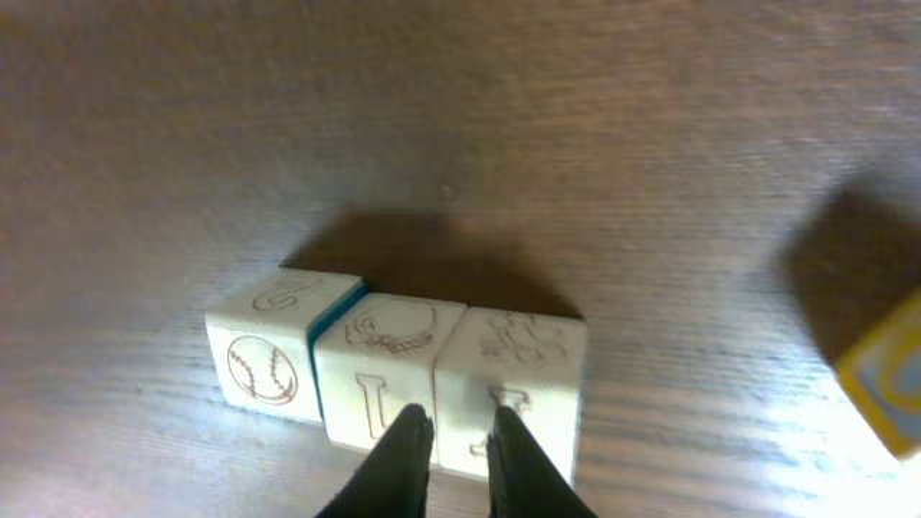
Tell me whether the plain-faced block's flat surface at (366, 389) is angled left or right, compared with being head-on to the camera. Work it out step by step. Normal (right, down, forward): x=-0.28, y=0.36, z=-0.89
Result: Left
